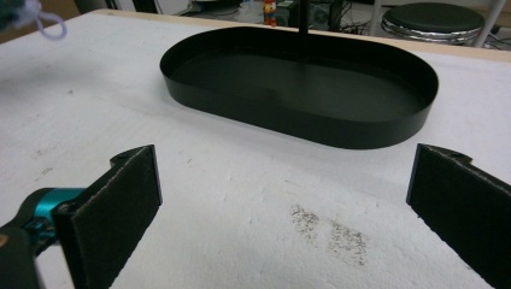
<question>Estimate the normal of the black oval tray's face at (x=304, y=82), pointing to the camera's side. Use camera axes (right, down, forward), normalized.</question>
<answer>(-0.09, -0.71, -0.70)</answer>
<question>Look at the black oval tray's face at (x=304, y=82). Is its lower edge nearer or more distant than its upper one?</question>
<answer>nearer</answer>
